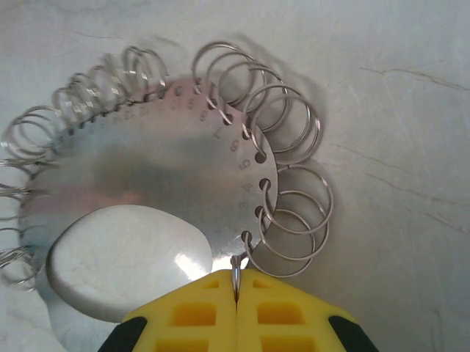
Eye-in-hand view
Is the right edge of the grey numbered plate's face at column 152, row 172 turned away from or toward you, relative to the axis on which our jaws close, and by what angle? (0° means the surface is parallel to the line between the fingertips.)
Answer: toward me by 27 degrees
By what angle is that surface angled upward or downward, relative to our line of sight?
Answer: 0 degrees
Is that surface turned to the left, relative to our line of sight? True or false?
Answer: true
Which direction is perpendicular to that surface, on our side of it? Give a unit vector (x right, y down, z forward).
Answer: (-0.45, 0.01, -0.89)
